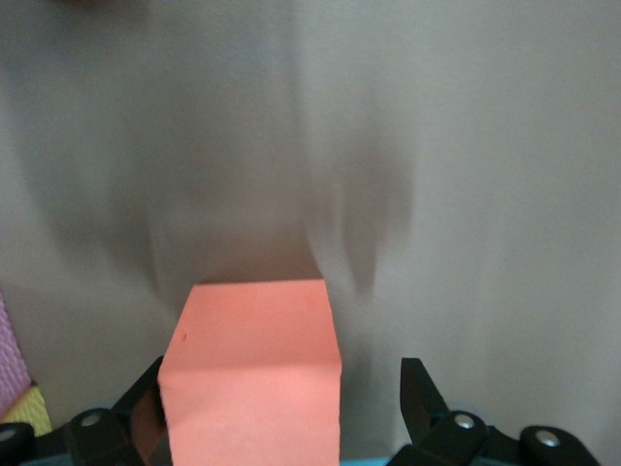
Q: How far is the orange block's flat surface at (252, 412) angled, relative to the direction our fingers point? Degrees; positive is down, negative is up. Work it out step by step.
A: Normal (right, down, forward): x=0.06, y=0.31, z=-0.95
Fingers: x=0.01, y=-0.08, z=1.00
Result: 14
